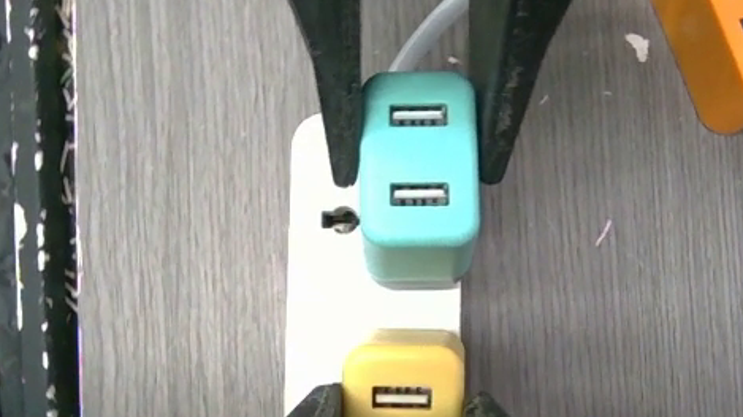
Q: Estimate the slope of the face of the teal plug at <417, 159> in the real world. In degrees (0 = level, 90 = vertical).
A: 7°
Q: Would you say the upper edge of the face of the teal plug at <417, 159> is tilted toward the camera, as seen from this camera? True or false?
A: false
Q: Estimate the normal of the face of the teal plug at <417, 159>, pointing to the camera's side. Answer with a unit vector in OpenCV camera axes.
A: (-0.06, -0.31, -0.95)
